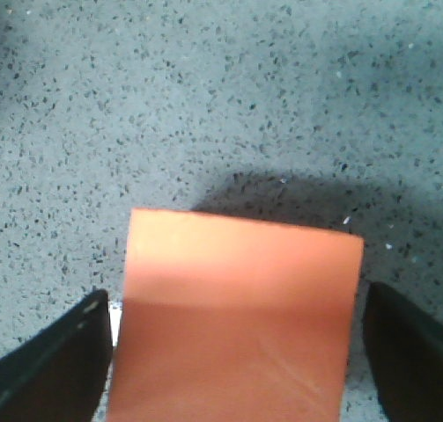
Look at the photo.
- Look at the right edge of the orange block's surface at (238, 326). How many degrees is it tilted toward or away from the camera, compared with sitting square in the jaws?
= Toward by 5 degrees.
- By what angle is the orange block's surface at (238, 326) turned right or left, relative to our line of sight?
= Left by 6 degrees.
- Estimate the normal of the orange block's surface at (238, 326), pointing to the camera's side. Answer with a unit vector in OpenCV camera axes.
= x=-0.15, y=-0.04, z=-0.99
